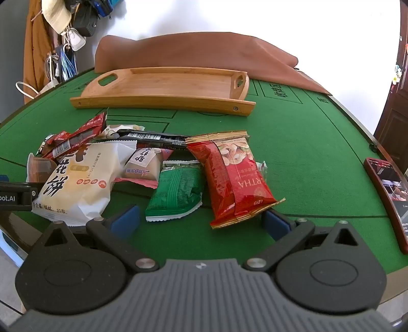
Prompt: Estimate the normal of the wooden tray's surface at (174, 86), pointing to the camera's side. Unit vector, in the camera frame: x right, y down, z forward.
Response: [0.04, -0.76, -0.65]

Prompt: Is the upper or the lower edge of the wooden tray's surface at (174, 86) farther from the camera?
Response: Upper.

